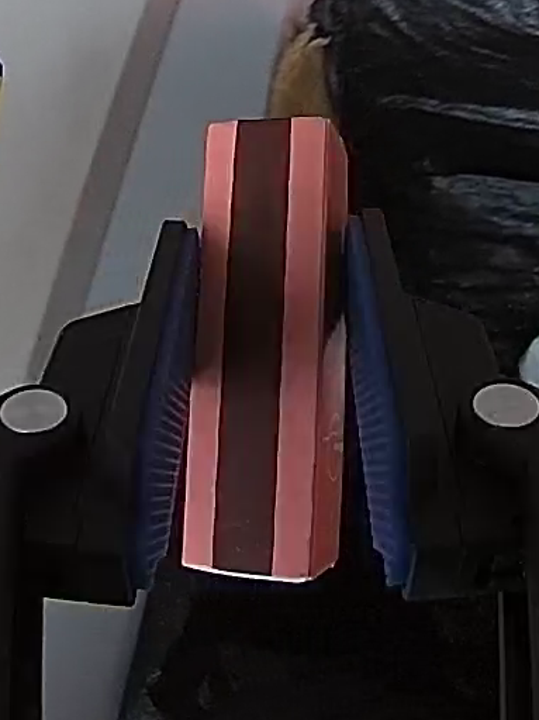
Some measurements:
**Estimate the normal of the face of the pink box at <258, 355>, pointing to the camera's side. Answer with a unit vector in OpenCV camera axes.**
x=-0.22, y=-0.09, z=-0.97

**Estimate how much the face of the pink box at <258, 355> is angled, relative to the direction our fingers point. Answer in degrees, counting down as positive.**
-42

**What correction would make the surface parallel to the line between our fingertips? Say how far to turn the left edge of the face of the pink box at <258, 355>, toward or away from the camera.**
turn it 13° toward the camera

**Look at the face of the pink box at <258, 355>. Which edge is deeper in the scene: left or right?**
left

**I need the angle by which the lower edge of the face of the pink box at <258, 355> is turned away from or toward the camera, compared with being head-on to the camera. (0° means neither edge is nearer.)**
6° toward

